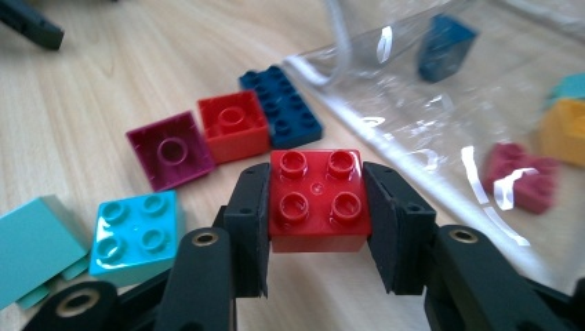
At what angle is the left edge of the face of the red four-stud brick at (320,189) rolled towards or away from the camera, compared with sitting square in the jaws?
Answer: 0 degrees.
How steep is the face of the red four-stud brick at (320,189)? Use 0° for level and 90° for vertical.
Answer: 3 degrees.
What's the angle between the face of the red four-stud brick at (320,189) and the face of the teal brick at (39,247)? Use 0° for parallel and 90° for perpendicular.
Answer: 40 degrees.
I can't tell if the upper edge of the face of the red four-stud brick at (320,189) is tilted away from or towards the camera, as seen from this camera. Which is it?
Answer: Away.
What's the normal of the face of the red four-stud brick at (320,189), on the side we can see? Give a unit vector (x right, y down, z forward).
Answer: [0.01, -0.57, -0.82]
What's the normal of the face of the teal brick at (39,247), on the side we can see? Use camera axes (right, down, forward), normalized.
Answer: [0.48, -0.07, -0.88]
